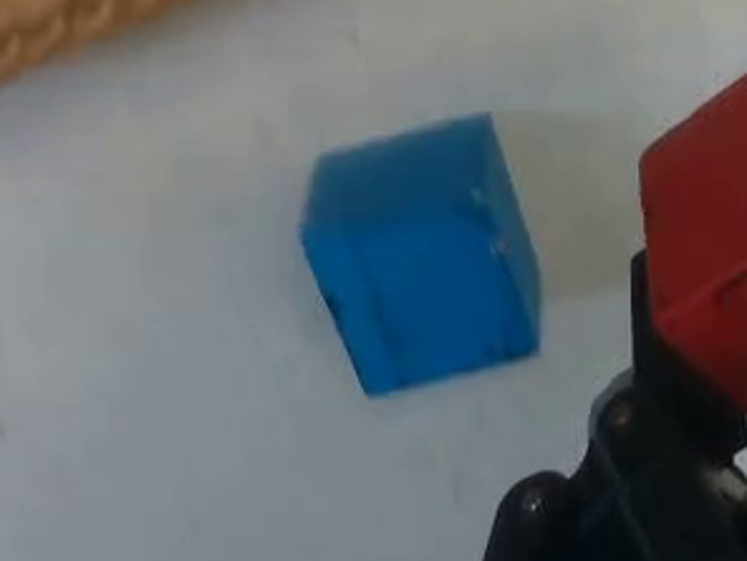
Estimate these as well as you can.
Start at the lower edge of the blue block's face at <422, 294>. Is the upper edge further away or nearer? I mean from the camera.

nearer

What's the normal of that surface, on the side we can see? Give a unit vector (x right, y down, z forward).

(-0.09, 0.50, -0.86)

